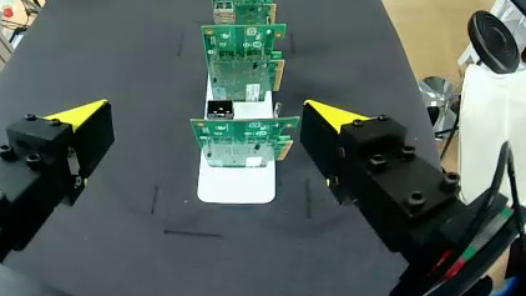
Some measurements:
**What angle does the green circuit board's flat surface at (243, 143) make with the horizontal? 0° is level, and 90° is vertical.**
90°.

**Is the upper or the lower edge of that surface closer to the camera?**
Upper.

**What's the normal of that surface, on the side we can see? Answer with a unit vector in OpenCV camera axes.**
[0.04, 0.95, -0.30]

